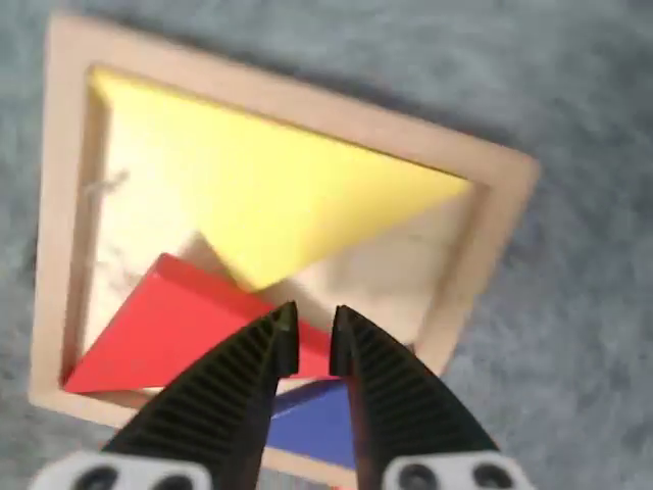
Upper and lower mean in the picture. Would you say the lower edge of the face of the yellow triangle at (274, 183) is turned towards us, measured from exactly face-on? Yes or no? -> No.
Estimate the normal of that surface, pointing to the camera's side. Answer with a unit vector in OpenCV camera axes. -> [-0.04, 0.43, -0.90]
